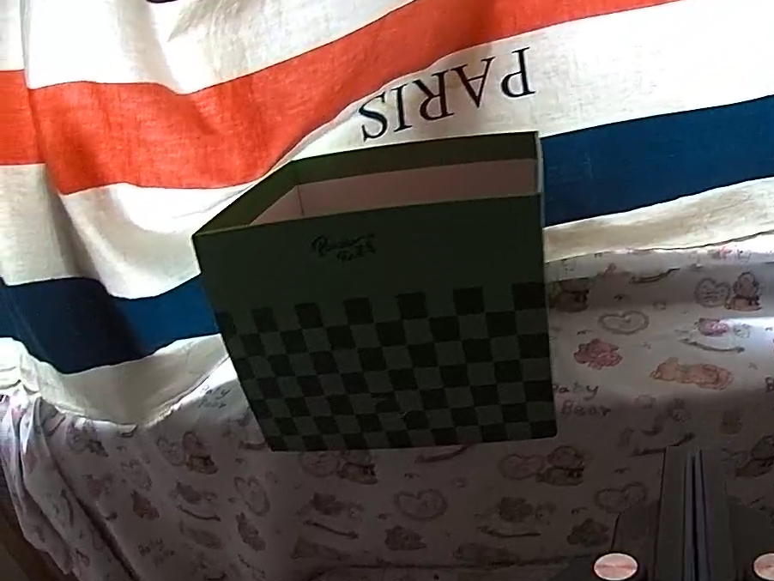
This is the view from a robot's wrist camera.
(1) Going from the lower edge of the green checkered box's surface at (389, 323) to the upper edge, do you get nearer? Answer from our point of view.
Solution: Yep
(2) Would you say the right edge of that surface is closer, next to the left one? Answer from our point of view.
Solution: Yep
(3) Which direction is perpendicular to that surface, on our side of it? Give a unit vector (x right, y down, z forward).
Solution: [-0.23, 0.47, -0.85]
